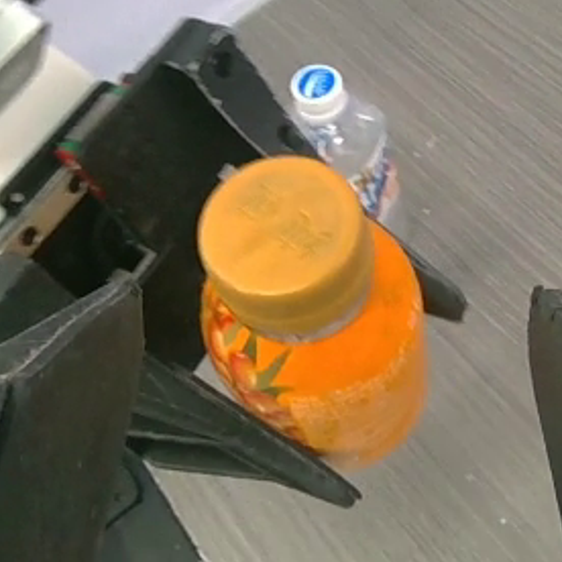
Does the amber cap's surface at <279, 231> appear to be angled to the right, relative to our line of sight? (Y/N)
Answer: N
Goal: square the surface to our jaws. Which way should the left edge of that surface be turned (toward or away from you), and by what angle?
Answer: Turn it 8° toward me.
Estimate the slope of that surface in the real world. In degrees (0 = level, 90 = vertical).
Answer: 3°.
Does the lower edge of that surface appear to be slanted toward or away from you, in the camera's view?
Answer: Toward me.
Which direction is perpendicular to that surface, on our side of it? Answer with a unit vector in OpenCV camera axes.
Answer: (-0.20, -0.44, -0.87)
